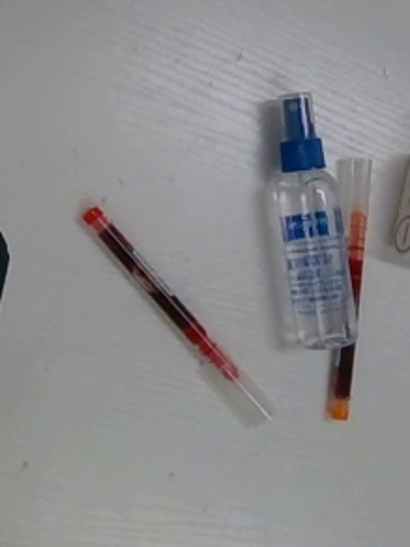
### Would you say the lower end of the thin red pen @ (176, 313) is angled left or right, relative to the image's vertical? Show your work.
Ends: lower (265, 421); upper (89, 209)
Result: right

